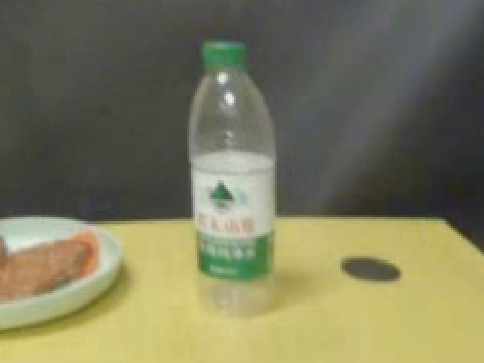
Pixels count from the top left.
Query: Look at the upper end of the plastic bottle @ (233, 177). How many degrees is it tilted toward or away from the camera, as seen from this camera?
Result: toward the camera by 7 deg
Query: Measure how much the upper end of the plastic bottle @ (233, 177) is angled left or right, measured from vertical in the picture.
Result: left by 2 deg
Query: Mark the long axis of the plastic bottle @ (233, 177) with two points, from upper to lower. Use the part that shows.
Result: (224, 41) and (235, 314)
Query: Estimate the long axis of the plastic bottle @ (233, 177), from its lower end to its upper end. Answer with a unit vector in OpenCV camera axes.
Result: x=-0.01, y=-0.99, z=-0.12
